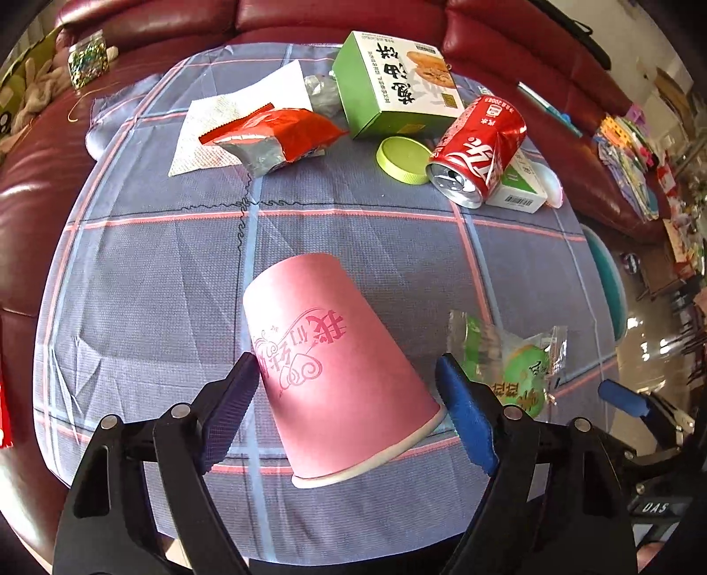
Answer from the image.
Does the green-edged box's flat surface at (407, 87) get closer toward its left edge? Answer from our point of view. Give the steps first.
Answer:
Normal (right, down, forward): (0.34, 0.08, -0.94)
Result: Yes
